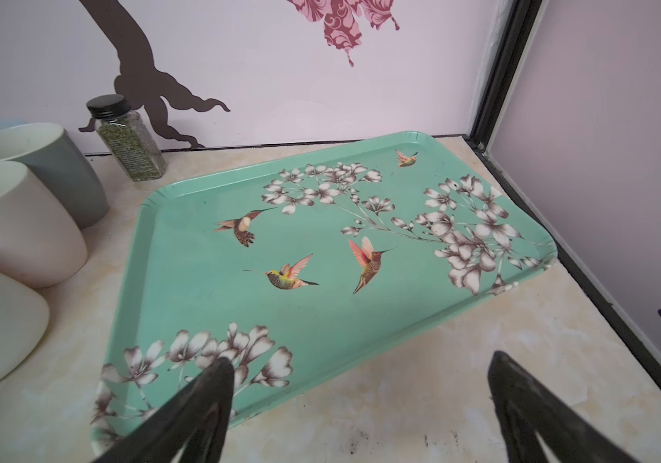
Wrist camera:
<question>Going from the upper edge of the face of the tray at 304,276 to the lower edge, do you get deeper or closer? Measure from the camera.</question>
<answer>Closer.</answer>
